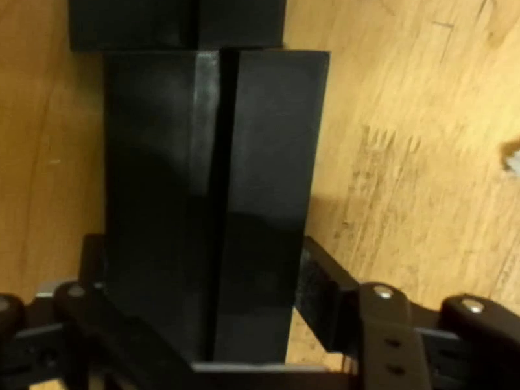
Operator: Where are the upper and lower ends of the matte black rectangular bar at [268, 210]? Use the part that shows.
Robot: [286, 51] and [250, 368]
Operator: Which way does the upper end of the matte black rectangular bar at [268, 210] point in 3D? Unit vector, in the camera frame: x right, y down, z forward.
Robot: (0.10, -0.95, -0.29)
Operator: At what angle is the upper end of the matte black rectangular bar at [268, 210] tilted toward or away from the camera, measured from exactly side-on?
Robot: Toward the camera by 20°.
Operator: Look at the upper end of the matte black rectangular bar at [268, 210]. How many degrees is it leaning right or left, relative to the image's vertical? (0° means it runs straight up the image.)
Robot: Right by 6°.
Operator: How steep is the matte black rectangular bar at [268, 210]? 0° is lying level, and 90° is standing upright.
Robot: 1°.
